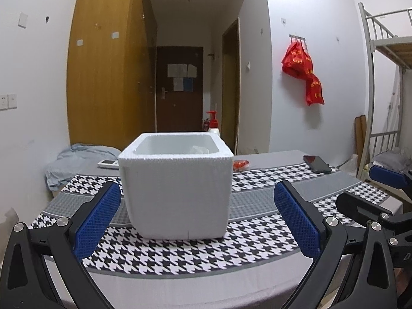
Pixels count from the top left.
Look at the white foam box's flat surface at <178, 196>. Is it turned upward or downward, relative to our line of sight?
down
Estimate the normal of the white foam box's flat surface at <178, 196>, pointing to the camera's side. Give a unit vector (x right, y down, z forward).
x=0.11, y=0.32, z=-0.94
